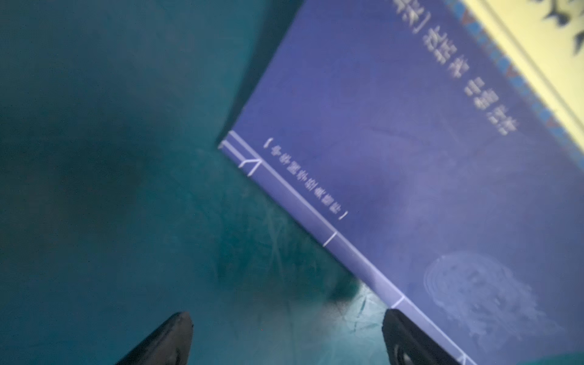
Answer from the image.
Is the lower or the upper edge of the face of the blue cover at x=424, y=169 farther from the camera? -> the lower edge
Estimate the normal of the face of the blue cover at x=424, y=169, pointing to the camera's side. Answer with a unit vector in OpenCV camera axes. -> x=-0.06, y=0.26, z=-0.96
